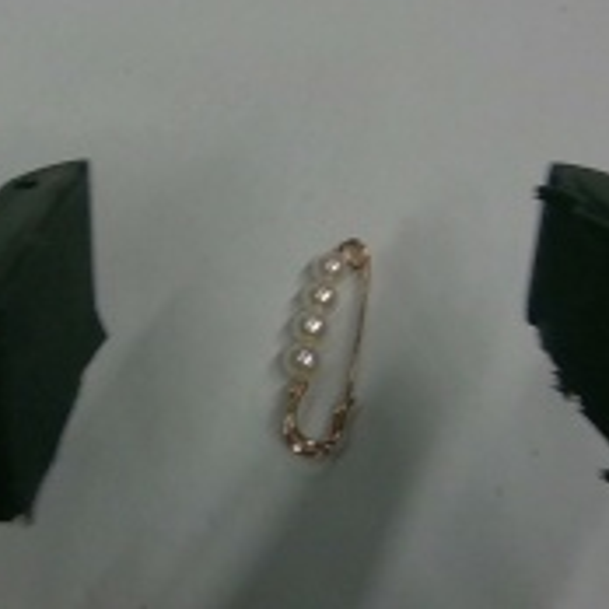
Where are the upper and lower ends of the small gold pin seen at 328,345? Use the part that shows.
346,238 and 308,458

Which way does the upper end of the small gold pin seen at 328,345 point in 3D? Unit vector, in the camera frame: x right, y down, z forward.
[0.18, -0.88, 0.44]

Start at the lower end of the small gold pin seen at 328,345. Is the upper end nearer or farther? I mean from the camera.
Farther

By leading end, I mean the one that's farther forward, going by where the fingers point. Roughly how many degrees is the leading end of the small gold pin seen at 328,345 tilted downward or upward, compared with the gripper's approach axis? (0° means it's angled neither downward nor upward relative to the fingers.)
38 deg up

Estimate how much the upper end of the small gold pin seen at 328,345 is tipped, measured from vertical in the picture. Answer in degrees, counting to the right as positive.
10

